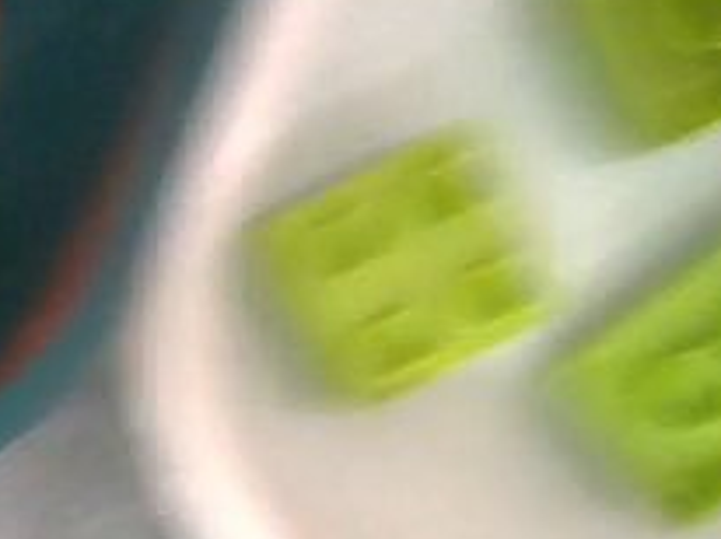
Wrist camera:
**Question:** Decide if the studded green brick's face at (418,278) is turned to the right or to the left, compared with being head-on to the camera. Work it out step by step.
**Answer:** Normal (right, down, forward): (0.39, 0.00, -0.92)
Result: right

